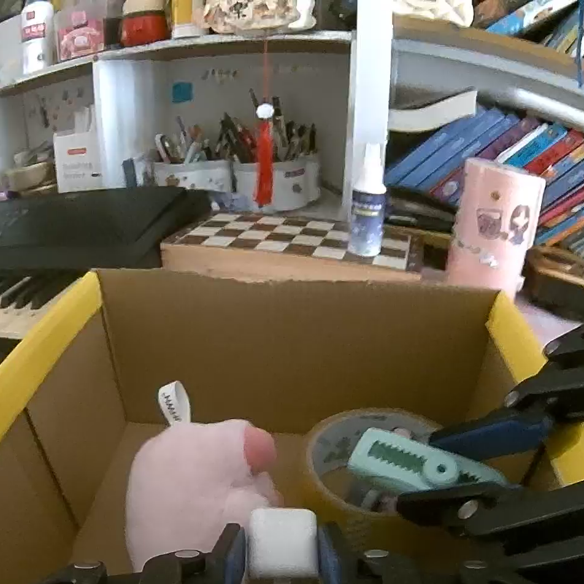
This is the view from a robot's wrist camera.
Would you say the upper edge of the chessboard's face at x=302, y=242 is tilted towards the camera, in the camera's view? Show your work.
Normal (right, down, forward): x=0.02, y=-0.90, z=-0.44
Result: No

